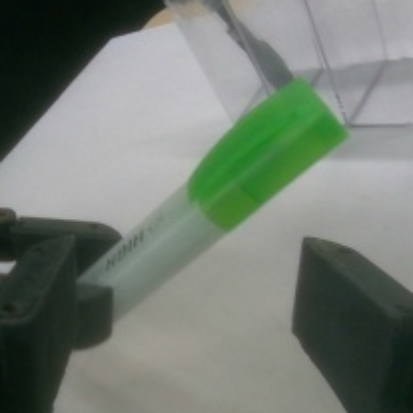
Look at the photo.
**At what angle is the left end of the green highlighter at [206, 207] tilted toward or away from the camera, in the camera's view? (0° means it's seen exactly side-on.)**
away by 20 deg

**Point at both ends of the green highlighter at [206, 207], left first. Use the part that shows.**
[97, 301] and [326, 105]

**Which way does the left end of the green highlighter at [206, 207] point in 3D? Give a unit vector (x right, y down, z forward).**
[-0.72, 0.62, 0.30]

